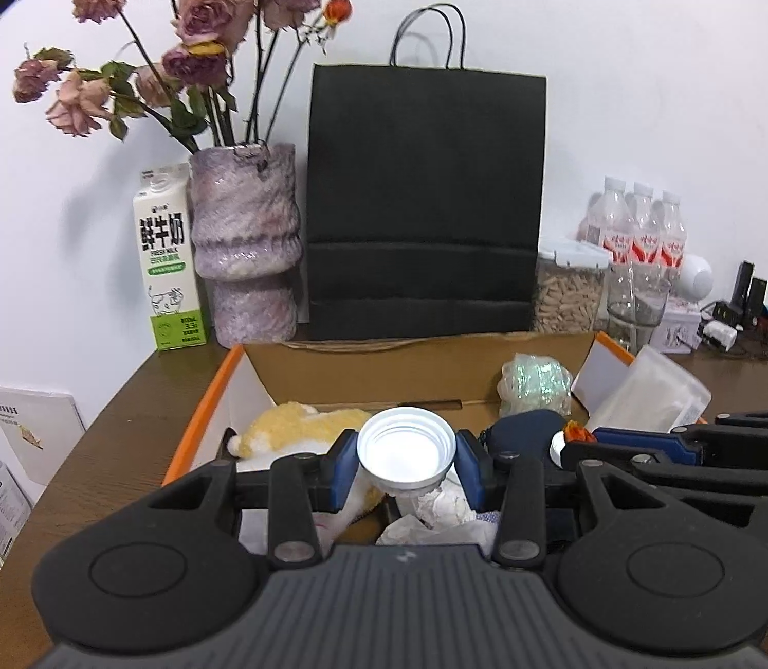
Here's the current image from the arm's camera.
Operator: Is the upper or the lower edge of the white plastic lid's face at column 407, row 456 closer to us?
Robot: The lower edge.
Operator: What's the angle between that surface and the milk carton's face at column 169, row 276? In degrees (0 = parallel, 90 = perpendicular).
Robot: 73°.
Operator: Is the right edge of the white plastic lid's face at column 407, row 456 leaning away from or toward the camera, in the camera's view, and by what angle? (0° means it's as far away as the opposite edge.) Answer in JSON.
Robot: {"direction": "away", "degrees": 3}
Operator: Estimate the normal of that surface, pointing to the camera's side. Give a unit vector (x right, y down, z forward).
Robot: x=0.01, y=-0.76, z=-0.65
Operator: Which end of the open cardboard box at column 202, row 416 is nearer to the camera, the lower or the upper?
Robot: The lower end.
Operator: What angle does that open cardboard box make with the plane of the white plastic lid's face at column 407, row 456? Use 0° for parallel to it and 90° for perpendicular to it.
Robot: 16°.
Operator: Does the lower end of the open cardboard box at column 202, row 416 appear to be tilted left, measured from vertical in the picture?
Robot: Yes.
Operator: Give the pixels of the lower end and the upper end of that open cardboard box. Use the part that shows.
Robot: column 169, row 489 and column 239, row 344
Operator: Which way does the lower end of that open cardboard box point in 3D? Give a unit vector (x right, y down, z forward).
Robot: x=0.08, y=0.42, z=-0.90
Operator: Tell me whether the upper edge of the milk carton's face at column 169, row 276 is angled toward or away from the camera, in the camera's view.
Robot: Toward.
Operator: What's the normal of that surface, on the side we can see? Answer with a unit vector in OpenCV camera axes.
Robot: x=0.29, y=0.38, z=-0.88
